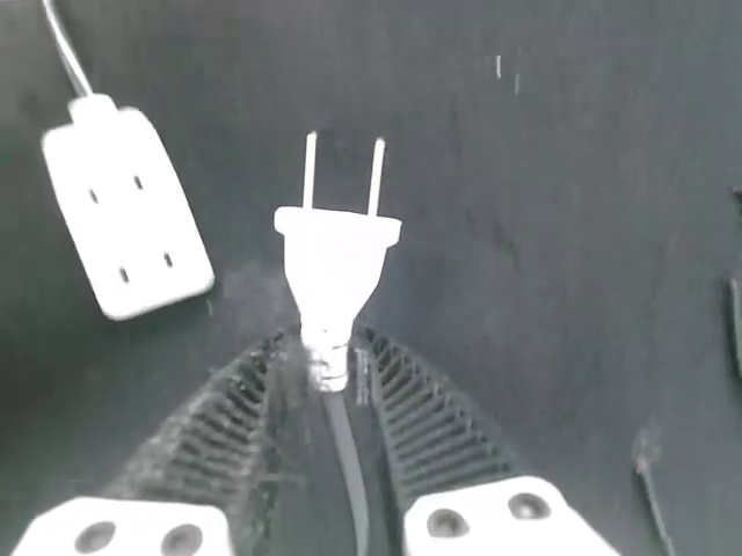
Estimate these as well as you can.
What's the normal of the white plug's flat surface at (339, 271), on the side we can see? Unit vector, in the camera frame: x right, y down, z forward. x=-0.04, y=0.46, z=-0.89
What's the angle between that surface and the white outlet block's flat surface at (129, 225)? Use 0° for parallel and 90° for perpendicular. 31 degrees
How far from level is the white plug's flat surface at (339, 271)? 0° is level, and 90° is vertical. 27 degrees
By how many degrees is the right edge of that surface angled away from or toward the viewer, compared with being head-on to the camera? toward the viewer by 6 degrees
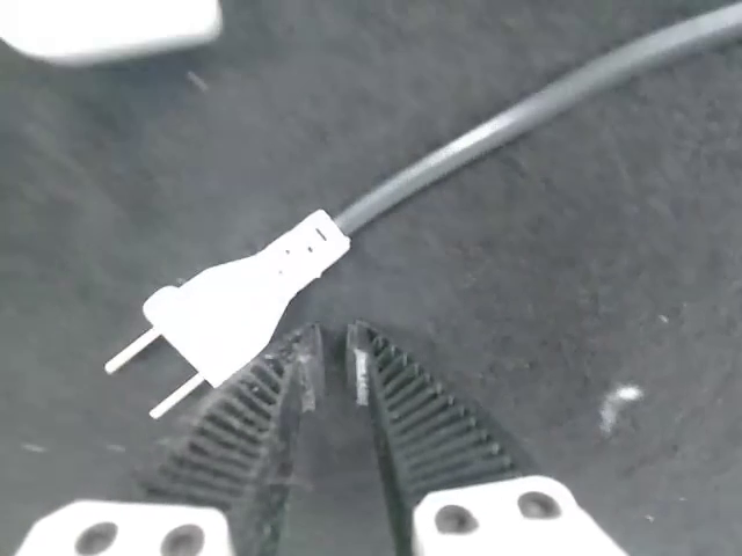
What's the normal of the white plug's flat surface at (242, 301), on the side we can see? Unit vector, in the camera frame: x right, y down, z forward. x=0.20, y=0.29, z=-0.94
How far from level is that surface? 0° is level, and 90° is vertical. 3 degrees
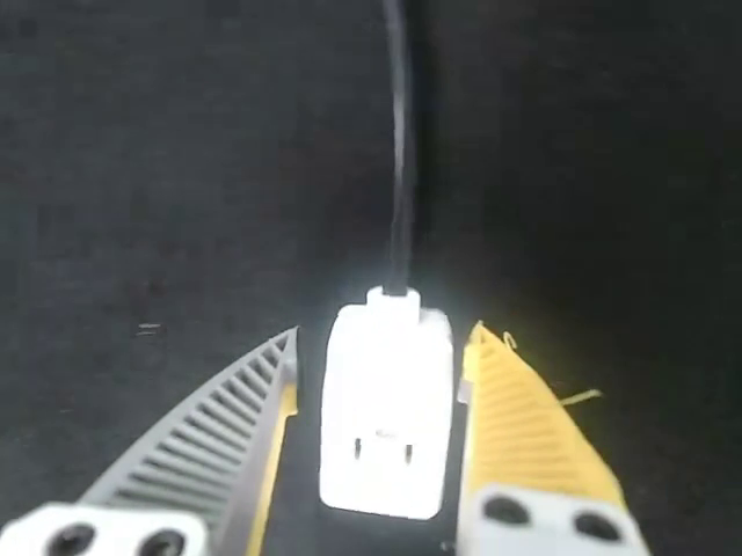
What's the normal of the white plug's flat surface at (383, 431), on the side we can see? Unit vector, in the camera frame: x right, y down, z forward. x=0.01, y=0.12, z=-0.99
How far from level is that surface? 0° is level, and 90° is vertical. 16 degrees
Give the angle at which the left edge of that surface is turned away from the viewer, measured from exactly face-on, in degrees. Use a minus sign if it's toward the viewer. -2
